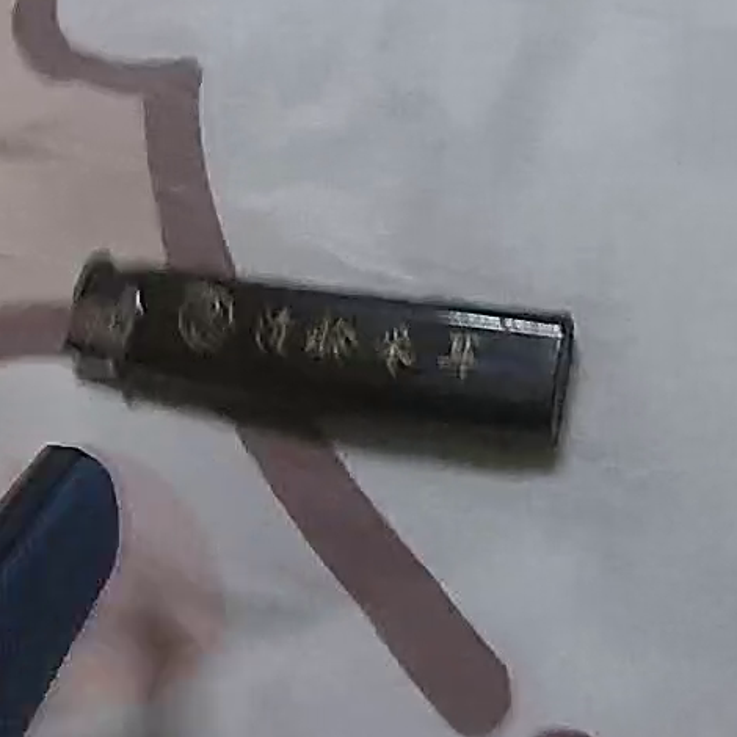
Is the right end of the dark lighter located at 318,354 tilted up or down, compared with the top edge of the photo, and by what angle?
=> Down by 8 degrees.
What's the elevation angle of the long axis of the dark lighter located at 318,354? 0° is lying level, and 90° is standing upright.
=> 3 degrees.
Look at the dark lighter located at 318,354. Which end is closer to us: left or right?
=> The right end.
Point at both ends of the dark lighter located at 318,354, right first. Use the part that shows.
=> 569,386 and 70,313
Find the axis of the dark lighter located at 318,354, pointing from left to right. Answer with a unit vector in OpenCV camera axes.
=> [0.94, 0.12, -0.32]
